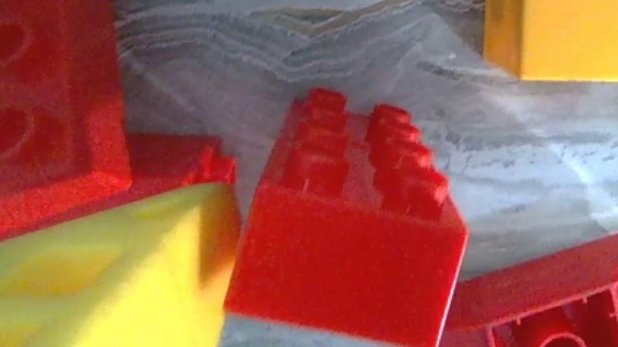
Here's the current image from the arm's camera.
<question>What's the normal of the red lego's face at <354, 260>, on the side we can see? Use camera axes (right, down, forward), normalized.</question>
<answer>[-0.06, 0.30, -0.95]</answer>
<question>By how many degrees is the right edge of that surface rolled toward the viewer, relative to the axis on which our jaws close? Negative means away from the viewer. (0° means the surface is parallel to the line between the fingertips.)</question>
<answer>-8</answer>
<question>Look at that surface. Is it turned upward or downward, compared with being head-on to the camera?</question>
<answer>Down</answer>
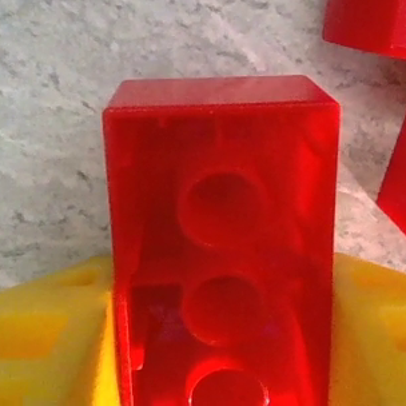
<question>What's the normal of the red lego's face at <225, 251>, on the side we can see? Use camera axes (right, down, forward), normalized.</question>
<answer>[0.01, 0.36, -0.93]</answer>
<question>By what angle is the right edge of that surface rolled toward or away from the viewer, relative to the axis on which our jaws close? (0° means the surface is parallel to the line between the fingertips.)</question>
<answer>Away by 2 deg</answer>
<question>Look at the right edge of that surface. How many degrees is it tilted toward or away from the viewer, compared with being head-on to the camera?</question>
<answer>Away by 3 deg</answer>
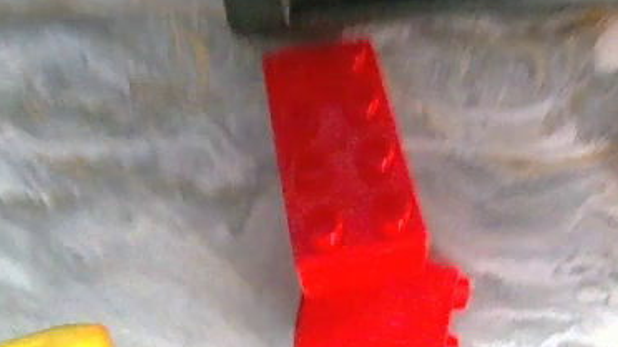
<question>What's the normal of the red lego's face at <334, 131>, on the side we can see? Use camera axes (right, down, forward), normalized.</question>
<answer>[-0.18, -0.46, -0.87]</answer>
